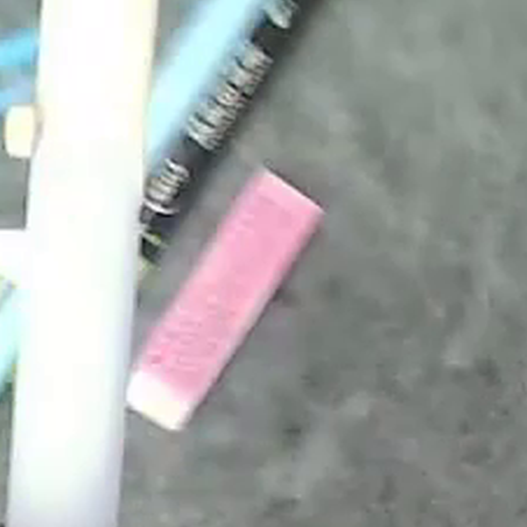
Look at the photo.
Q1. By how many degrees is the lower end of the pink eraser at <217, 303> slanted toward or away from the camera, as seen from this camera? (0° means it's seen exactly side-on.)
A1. 4° toward

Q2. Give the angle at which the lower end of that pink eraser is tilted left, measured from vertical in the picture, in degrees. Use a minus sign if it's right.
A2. 33

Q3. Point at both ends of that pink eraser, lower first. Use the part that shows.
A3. <143, 416> and <293, 186>

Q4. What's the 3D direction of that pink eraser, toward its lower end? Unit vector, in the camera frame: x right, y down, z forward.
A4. [-0.54, 0.83, -0.13]

